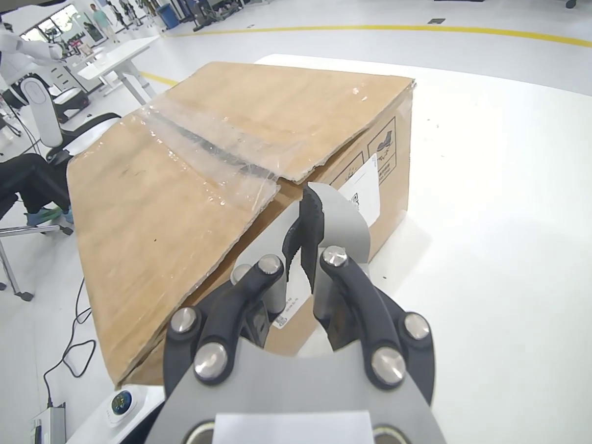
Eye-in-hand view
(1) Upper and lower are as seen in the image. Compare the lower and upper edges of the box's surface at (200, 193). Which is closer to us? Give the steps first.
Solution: Normal (right, down, forward): (-0.33, -0.50, -0.80)
Result: lower
